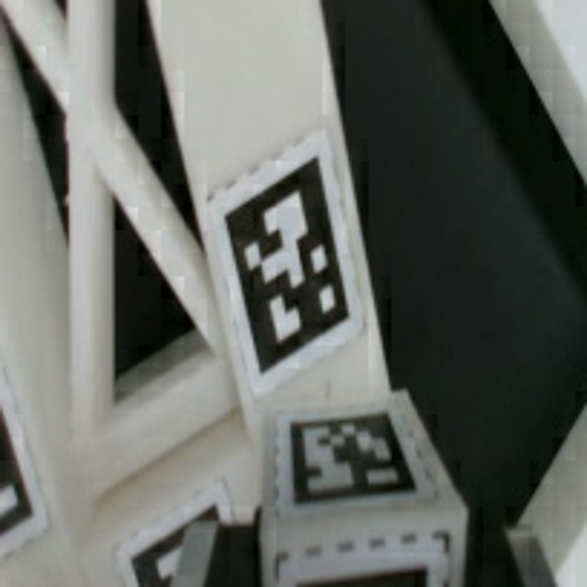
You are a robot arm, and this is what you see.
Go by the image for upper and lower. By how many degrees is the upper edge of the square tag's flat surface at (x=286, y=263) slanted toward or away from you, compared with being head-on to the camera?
Toward me by 6 deg
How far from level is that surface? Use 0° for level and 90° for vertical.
3 deg
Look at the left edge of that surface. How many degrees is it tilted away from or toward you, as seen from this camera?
Away from me by 1 deg
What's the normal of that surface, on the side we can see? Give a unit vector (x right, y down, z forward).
(-0.01, 0.14, -0.99)
